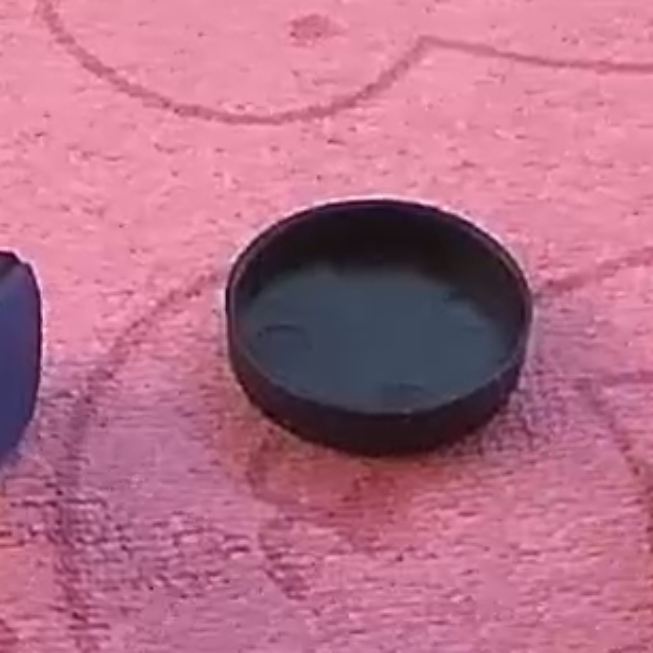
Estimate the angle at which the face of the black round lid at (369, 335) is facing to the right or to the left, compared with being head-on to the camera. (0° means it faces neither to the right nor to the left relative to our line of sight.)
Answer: 4° right
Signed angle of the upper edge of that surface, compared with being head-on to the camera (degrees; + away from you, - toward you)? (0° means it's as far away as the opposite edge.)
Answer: 46
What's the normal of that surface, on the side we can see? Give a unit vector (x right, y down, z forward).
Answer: x=0.03, y=-0.72, z=-0.70
